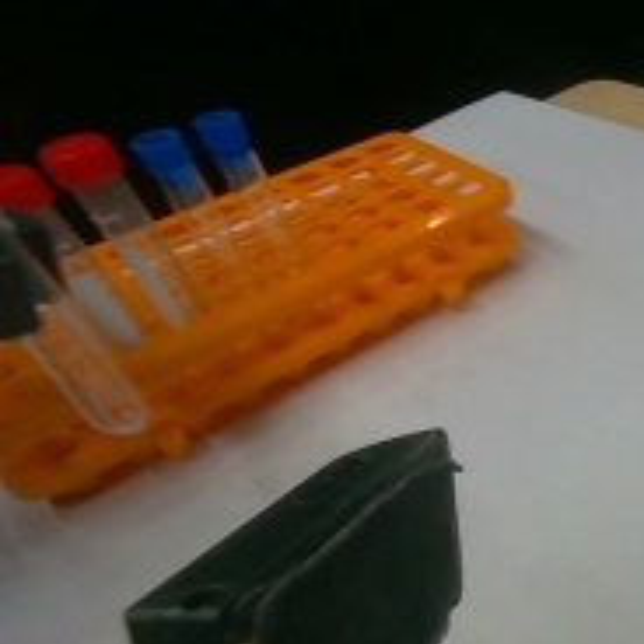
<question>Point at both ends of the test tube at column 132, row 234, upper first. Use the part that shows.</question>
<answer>column 65, row 137 and column 190, row 320</answer>
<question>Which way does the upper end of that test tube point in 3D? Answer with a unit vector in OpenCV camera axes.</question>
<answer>(-0.33, -0.76, -0.56)</answer>
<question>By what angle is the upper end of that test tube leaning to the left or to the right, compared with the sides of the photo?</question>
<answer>to the left by 34 degrees</answer>
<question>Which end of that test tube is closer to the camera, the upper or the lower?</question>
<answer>the upper end</answer>
